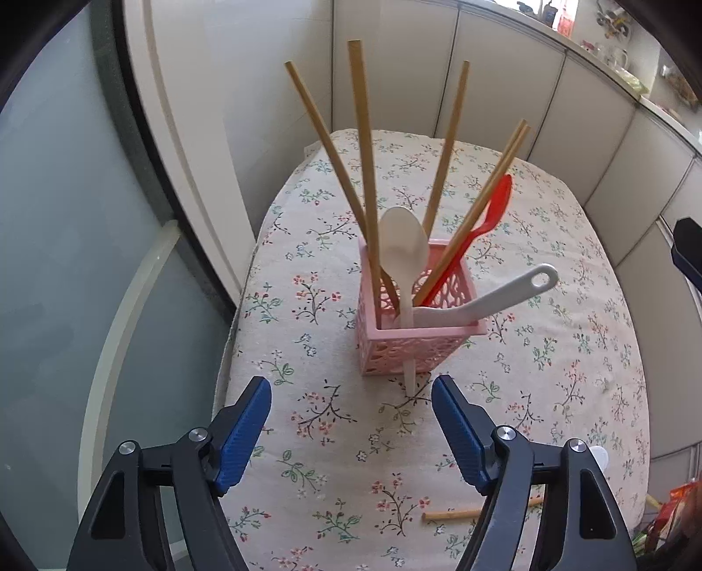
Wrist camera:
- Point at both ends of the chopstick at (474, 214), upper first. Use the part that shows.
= (526, 121) and (414, 306)
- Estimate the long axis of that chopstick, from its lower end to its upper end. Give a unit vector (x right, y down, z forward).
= x=0.46, y=-0.81, z=-0.36
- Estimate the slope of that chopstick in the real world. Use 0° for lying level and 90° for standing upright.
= 51 deg
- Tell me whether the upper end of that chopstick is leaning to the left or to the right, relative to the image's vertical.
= Right
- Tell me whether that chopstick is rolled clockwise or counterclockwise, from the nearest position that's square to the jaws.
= CW
